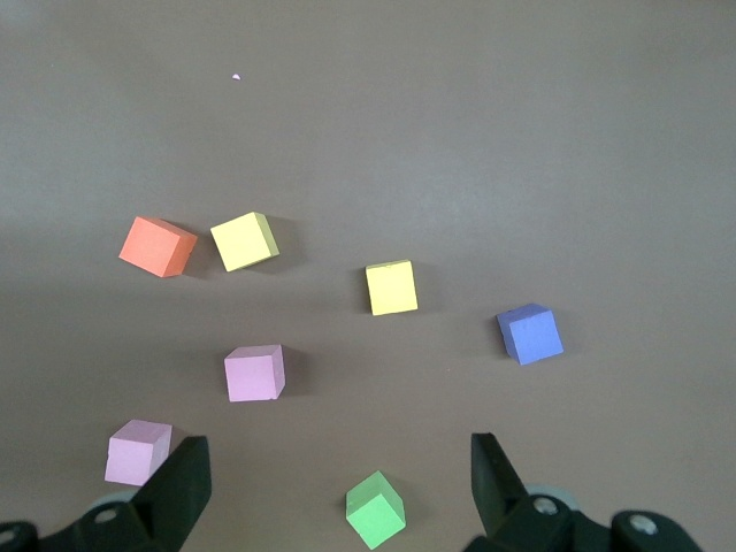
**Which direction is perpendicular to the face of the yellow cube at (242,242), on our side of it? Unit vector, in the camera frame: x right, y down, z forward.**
[-0.03, 0.11, -0.99]

